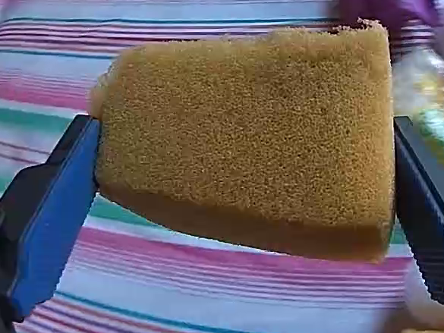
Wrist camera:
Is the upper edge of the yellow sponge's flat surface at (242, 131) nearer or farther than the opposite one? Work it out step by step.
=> Normal (right, down, forward): x=-0.35, y=-0.22, z=-0.91
Result: Farther
